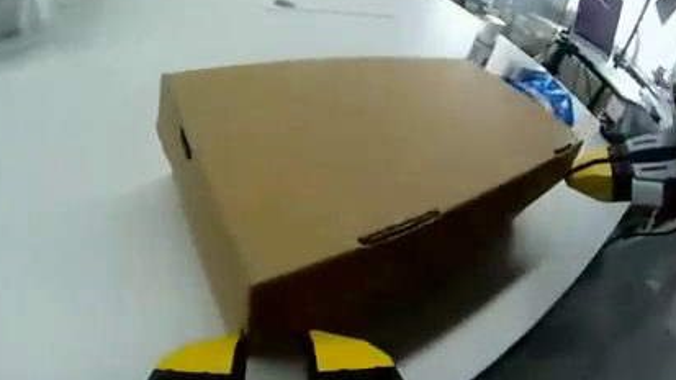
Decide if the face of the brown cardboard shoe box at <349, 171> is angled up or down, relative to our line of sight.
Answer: Up
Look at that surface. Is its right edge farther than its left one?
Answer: Yes
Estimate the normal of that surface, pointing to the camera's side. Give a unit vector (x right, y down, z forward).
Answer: [0.21, -0.70, -0.68]
